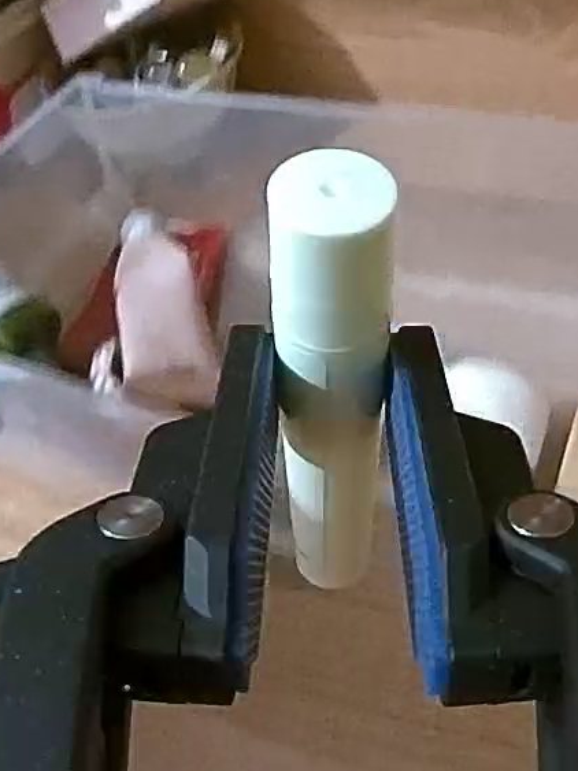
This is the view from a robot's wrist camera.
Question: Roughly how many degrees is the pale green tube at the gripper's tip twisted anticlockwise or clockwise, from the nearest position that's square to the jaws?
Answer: 1° anticlockwise

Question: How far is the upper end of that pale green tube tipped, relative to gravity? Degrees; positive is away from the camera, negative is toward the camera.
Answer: 7

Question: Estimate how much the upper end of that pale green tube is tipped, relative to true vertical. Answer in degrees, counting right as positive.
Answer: 8

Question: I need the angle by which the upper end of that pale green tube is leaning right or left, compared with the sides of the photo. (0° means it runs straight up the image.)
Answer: 0°

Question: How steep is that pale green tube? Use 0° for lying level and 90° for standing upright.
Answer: 80°

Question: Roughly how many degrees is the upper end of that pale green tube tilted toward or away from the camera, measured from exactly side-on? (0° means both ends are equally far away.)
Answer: 43° toward the camera

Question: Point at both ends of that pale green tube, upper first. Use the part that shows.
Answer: [332, 148] and [335, 589]

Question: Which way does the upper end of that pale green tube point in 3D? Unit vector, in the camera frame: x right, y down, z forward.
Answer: (-0.03, -0.75, -0.66)

